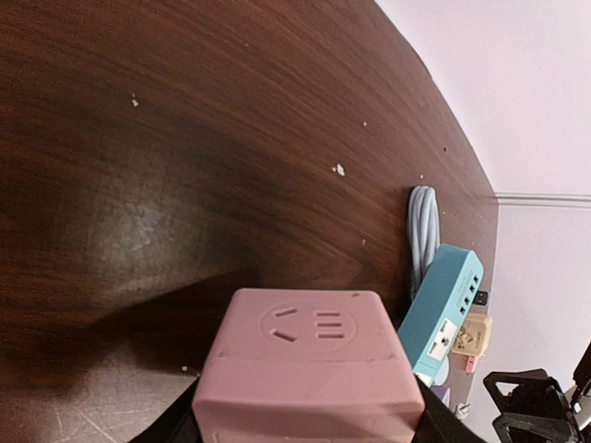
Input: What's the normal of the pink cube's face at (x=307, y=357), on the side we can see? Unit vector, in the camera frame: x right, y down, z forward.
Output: x=0.02, y=-0.95, z=-0.30
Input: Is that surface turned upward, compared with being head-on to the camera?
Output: yep
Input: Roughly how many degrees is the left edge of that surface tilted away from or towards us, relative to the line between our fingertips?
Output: towards by 2 degrees
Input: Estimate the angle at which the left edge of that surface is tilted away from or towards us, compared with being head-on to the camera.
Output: towards by 3 degrees
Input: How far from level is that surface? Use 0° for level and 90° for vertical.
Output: 79 degrees
